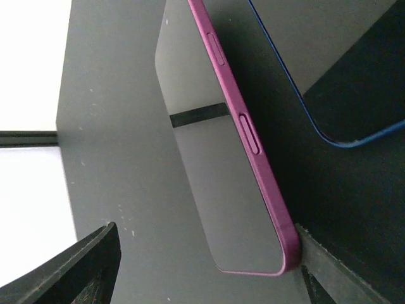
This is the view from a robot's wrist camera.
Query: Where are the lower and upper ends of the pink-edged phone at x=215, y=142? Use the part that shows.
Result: x=261, y=280 and x=168, y=0
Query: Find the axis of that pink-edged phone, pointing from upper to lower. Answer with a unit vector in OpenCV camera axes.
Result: (0.29, 0.92, -0.26)
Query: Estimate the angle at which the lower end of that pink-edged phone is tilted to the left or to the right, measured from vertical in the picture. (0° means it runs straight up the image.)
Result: 18 deg right
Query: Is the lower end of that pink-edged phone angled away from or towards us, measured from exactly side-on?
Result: towards
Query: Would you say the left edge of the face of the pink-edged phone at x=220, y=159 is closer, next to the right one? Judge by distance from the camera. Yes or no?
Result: no
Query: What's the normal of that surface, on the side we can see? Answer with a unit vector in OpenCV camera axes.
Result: (-0.90, 0.17, -0.39)
